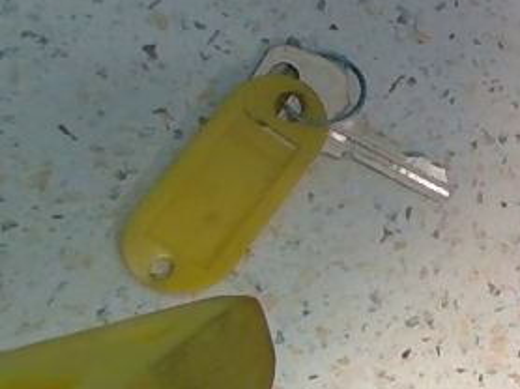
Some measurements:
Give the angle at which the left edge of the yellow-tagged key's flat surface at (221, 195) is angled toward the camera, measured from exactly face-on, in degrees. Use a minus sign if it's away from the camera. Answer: 8
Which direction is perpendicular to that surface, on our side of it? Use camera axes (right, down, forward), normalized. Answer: [0.18, 0.02, -0.98]
